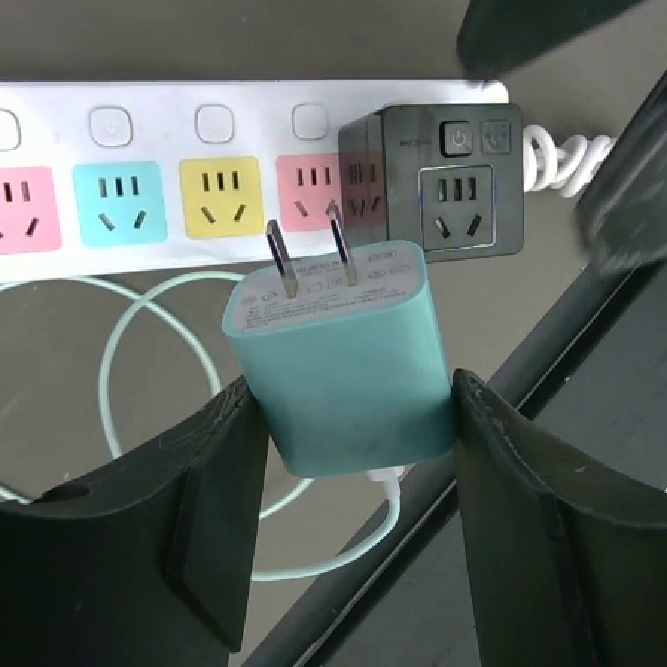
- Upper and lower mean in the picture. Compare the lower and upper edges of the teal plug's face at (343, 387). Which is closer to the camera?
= upper
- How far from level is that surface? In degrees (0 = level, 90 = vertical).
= 30 degrees
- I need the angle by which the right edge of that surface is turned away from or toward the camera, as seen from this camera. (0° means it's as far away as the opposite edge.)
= 2 degrees toward
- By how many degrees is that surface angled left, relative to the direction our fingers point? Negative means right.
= 0
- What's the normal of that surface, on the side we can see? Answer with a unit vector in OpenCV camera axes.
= x=-0.04, y=0.59, z=-0.81
